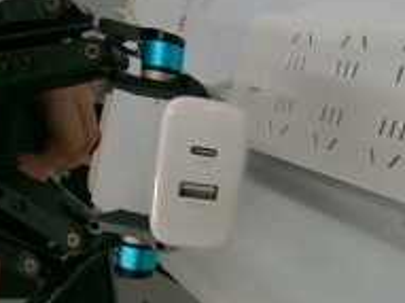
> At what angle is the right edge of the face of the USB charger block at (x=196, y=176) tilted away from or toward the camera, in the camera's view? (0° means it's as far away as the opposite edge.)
away by 2 deg
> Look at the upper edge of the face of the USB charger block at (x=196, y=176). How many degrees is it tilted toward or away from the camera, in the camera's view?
toward by 6 deg
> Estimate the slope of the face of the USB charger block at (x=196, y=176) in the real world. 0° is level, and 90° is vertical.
63 deg
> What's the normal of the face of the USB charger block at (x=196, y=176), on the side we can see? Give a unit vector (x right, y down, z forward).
(0.05, 0.06, -1.00)
